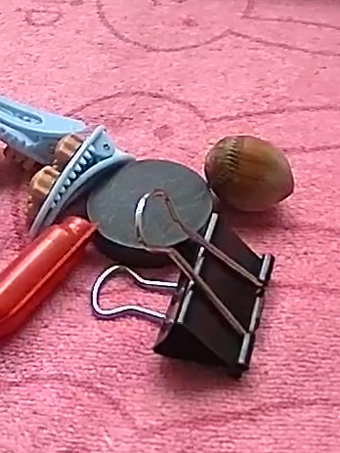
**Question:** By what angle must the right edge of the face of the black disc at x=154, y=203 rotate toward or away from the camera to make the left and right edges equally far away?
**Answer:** turn it 1° away from the camera

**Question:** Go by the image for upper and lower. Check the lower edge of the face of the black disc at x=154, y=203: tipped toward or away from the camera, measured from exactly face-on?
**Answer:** toward the camera

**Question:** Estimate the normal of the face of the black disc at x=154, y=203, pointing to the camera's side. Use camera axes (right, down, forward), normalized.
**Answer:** [0.01, -0.67, -0.74]

